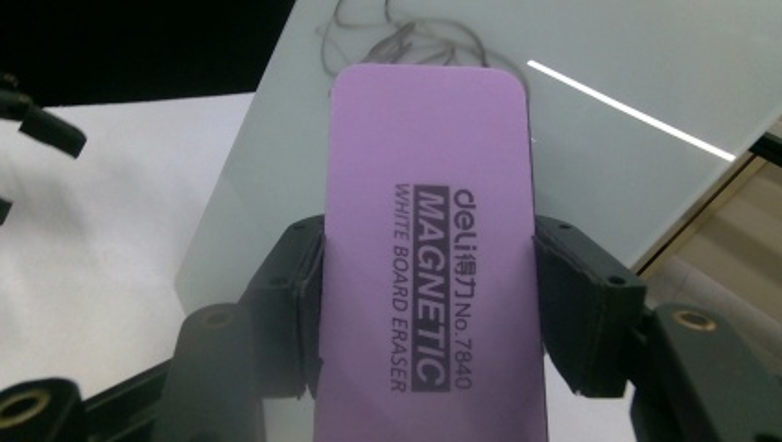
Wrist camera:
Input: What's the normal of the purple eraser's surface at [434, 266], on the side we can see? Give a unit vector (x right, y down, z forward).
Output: x=-0.03, y=-0.16, z=-0.99
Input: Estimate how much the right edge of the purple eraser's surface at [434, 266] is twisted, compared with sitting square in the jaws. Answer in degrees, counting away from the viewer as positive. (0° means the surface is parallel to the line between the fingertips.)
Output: -2
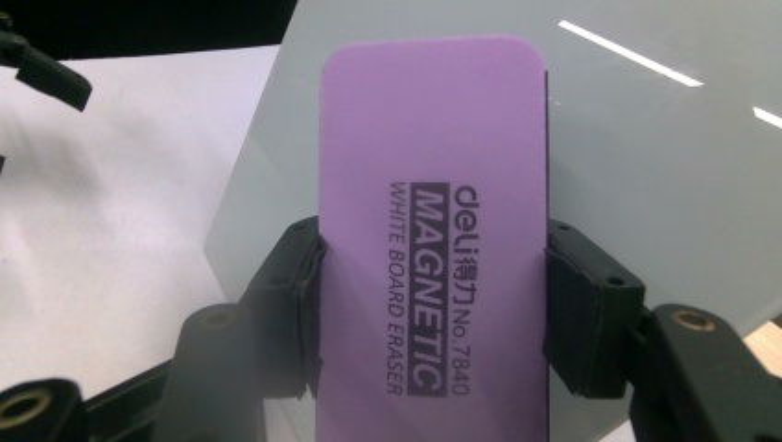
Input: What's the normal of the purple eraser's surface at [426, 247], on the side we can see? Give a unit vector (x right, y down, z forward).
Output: x=-0.14, y=-0.02, z=-0.99
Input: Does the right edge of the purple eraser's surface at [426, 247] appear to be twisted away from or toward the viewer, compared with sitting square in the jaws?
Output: toward the viewer
